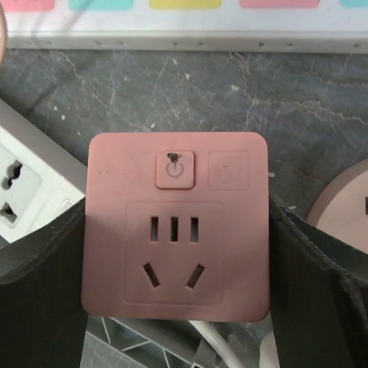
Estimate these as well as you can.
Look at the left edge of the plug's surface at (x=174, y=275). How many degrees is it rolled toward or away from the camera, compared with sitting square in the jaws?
5° away
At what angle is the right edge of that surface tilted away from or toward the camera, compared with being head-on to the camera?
6° toward
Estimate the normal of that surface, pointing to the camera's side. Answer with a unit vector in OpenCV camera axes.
[-0.08, -0.08, -0.99]
